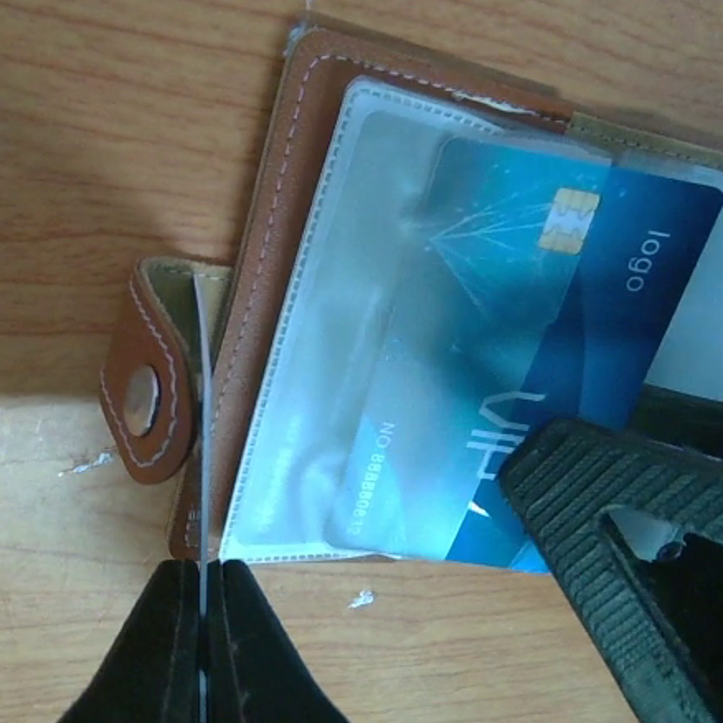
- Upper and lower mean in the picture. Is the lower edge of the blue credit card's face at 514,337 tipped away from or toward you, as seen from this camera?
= away from me
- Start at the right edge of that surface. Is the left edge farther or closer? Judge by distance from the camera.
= closer
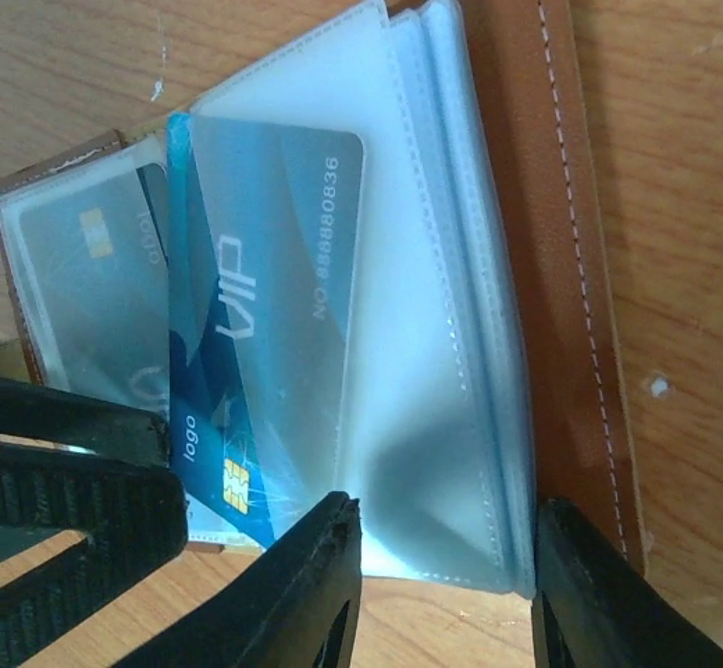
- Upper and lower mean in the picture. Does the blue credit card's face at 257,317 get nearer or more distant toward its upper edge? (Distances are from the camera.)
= nearer
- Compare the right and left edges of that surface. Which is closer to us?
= the right edge
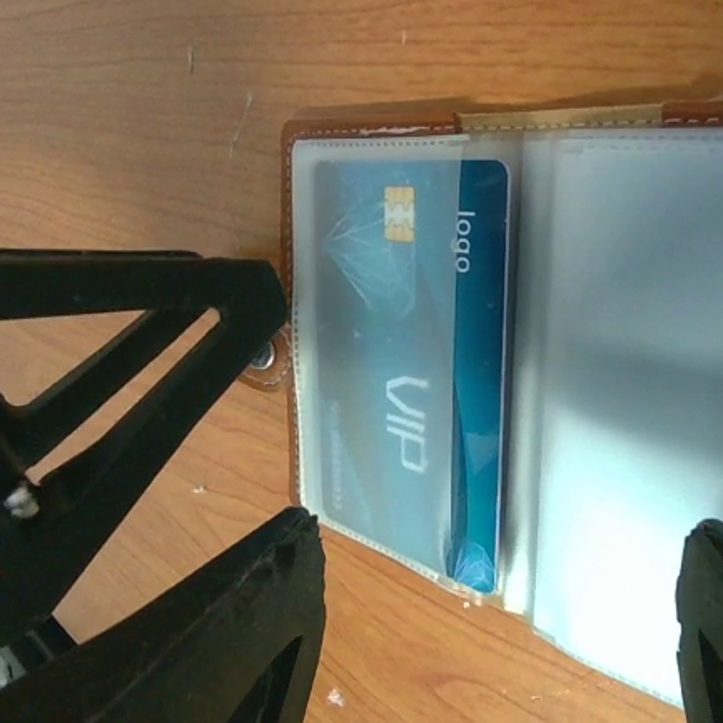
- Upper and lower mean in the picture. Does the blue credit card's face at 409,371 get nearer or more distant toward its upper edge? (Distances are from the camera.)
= nearer
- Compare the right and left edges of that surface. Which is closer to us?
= the right edge
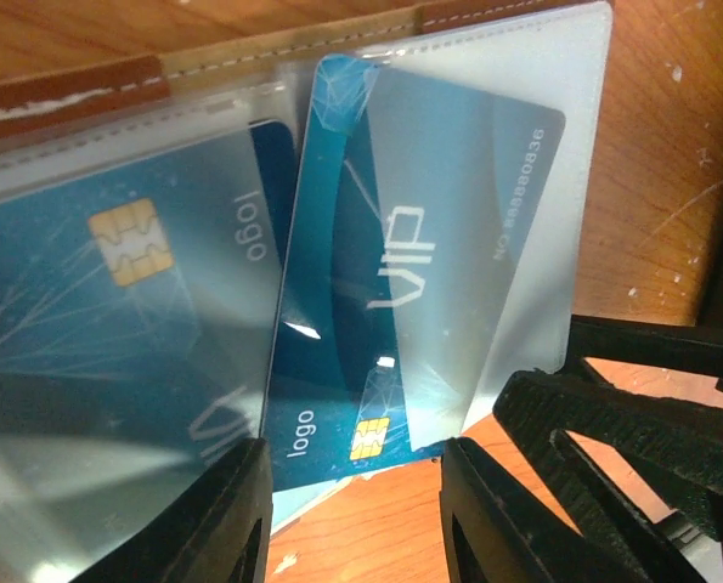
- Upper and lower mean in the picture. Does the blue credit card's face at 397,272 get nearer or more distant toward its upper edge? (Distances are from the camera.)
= nearer
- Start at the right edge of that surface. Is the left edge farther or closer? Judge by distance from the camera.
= closer
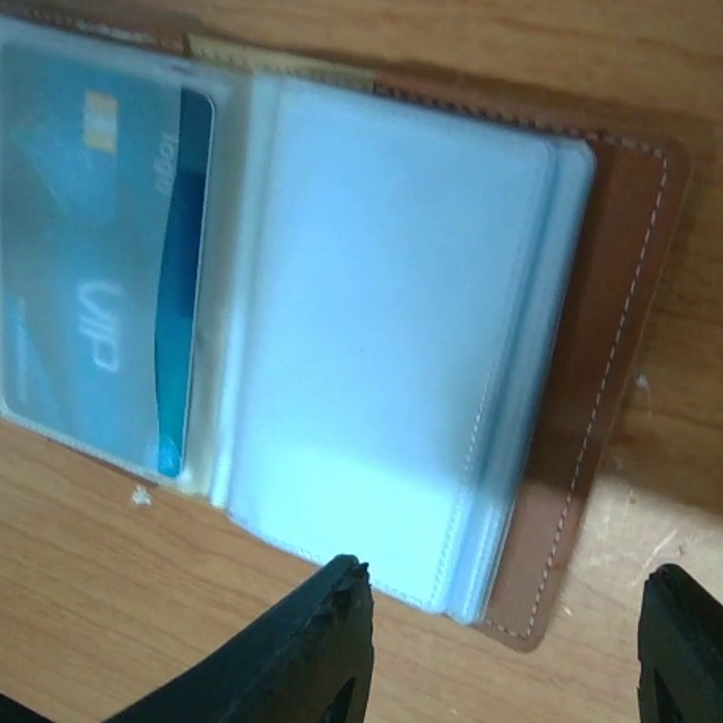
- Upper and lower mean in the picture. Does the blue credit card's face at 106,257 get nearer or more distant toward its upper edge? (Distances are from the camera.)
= nearer
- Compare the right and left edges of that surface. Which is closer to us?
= the right edge
